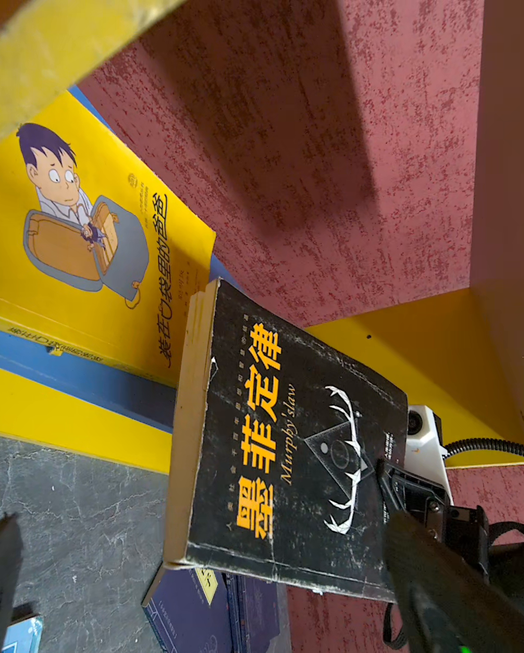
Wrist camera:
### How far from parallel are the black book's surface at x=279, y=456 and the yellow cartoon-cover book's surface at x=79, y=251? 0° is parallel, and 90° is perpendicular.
20 degrees

